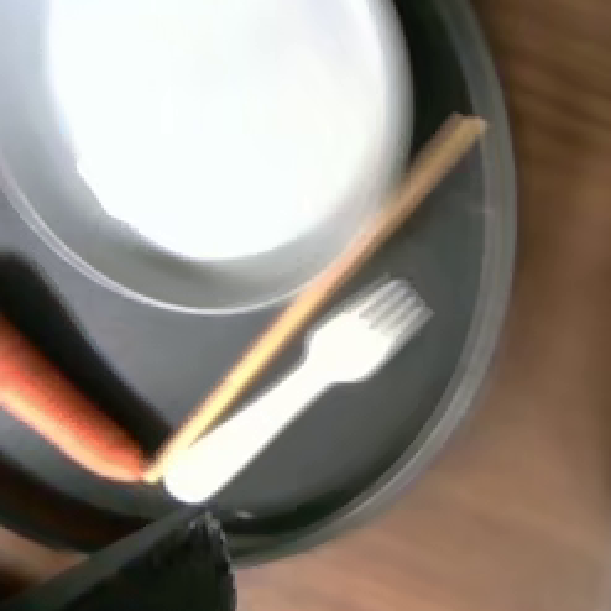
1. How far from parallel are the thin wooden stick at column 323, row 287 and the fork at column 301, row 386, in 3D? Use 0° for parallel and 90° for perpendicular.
6°
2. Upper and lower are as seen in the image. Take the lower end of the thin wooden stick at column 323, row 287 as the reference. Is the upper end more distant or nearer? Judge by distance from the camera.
nearer
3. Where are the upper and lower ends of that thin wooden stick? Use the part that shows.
column 480, row 118 and column 145, row 480
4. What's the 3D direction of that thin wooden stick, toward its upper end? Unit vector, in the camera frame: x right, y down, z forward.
(0.56, -0.64, -0.52)
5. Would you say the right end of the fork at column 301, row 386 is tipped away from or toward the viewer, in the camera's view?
toward
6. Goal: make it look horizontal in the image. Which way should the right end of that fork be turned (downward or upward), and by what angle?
turn it 40° down
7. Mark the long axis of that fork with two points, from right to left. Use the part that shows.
column 415, row 292 and column 172, row 493
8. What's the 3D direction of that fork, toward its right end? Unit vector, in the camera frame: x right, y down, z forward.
(0.63, -0.58, -0.51)
